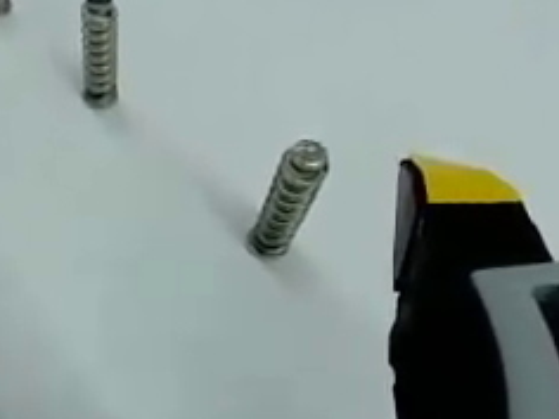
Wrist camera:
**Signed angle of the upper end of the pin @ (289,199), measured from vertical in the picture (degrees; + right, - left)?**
24

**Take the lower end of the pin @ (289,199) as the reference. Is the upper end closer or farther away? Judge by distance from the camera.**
closer

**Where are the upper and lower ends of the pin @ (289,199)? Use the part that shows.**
(313,140) and (262,257)

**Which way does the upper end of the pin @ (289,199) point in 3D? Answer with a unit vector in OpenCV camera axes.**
x=0.24, y=-0.60, z=-0.77

